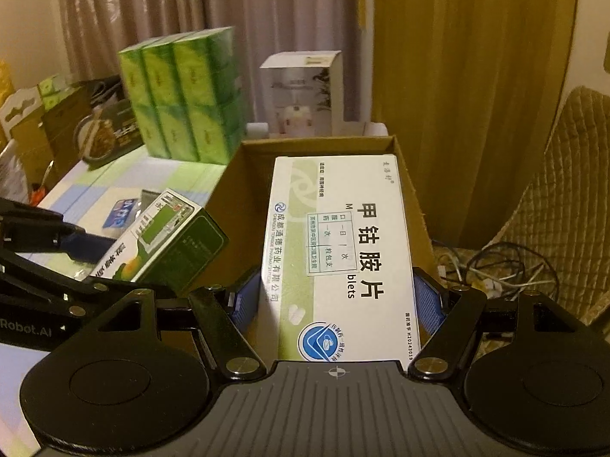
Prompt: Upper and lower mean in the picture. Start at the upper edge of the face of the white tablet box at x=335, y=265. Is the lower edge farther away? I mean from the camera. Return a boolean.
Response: false

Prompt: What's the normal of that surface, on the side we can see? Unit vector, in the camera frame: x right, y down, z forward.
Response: x=-0.13, y=-0.52, z=-0.84

